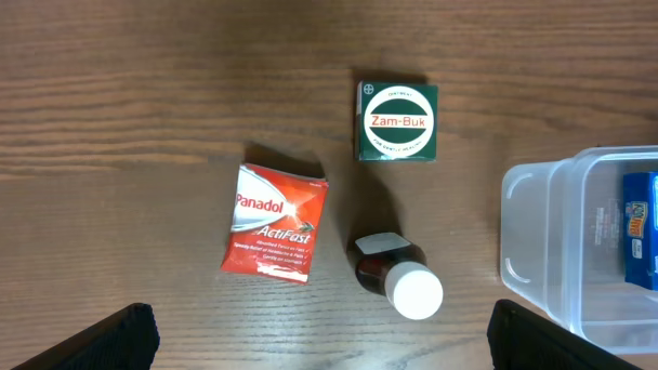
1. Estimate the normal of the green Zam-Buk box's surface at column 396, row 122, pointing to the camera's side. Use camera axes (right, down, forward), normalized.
(0.06, 0.02, -1.00)
